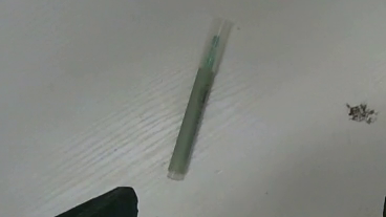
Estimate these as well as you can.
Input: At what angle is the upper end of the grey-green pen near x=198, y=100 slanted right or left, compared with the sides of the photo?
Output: right by 18°
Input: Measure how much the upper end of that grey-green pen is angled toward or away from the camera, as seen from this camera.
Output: away by 5°
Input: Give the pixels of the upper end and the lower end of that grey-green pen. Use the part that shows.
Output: x=224, y=19 and x=173, y=179
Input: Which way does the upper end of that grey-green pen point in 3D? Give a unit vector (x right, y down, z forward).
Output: [0.31, -0.95, 0.06]
